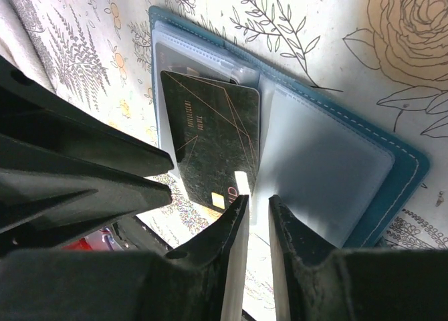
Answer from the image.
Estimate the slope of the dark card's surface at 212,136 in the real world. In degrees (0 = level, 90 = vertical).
12°.
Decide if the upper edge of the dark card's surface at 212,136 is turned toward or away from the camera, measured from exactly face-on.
Toward.
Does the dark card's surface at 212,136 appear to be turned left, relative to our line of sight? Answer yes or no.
Yes.
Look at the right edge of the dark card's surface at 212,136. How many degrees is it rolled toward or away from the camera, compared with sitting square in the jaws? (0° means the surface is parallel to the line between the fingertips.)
Toward by 30°.
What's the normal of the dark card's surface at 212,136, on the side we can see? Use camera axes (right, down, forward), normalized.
x=-0.58, y=0.51, z=-0.64
